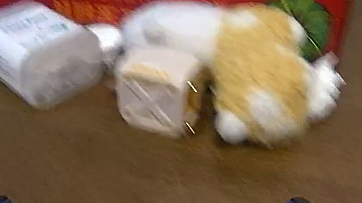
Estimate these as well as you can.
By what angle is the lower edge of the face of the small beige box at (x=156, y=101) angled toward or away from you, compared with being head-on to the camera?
away by 34 degrees
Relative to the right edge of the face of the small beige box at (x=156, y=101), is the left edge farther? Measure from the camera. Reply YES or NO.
YES
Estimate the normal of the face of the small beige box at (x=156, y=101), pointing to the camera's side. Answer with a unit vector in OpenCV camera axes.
[-0.36, 0.51, -0.78]
